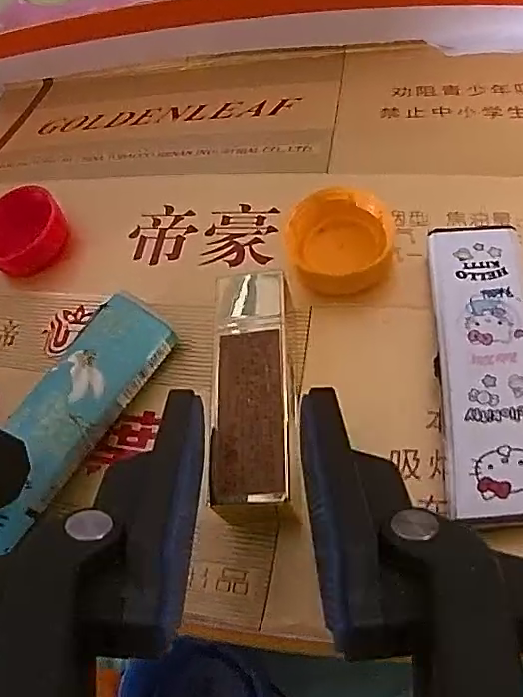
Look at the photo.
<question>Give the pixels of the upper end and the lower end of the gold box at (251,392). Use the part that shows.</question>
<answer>(249,270) and (254,513)</answer>
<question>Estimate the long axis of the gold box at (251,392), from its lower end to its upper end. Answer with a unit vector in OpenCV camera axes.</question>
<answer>[-0.03, -0.87, 0.50]</answer>
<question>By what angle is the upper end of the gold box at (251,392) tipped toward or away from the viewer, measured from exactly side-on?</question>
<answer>away from the viewer by 27°</answer>
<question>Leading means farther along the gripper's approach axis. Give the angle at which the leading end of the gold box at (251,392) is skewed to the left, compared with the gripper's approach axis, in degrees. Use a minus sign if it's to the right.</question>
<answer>2</answer>
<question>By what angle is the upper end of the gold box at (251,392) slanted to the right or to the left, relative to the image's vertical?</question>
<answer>to the left by 1°</answer>
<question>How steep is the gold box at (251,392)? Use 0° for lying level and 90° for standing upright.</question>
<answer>2°</answer>
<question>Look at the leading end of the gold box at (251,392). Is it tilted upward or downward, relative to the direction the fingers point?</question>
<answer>upward</answer>
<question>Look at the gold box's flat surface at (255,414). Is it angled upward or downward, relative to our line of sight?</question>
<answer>upward</answer>
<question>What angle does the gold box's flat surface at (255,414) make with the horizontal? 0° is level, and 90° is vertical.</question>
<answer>3°</answer>
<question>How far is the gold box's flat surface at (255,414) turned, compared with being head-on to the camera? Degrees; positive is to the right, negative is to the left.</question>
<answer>-14</answer>
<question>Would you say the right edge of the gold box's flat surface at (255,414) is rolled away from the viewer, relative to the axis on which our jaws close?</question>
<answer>no</answer>
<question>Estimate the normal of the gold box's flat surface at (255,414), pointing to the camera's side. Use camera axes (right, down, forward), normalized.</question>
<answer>[-0.22, -0.48, -0.85]</answer>
